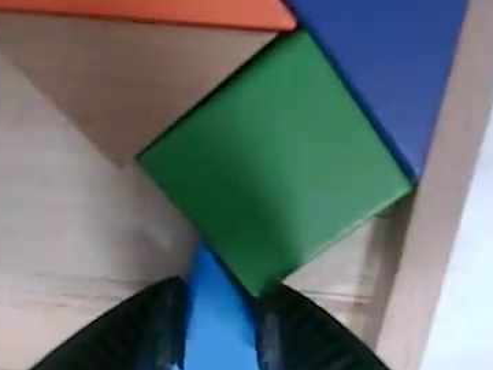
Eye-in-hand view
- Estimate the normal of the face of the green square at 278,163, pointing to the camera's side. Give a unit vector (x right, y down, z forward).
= (0.07, 0.33, -0.94)
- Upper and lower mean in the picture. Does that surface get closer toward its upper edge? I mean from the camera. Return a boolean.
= true
